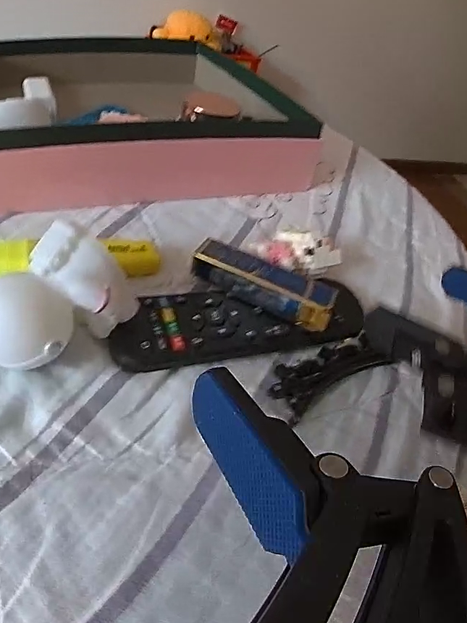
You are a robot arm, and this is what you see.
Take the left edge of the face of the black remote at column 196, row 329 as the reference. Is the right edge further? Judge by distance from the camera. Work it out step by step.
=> Normal (right, down, forward): (0.26, -0.69, -0.68)
Result: yep
